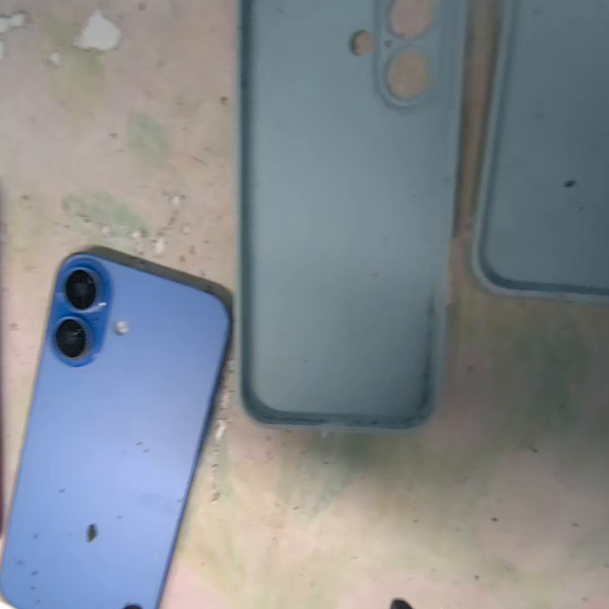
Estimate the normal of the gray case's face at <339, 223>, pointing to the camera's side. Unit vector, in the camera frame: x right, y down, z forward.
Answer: x=-0.02, y=-0.04, z=-1.00
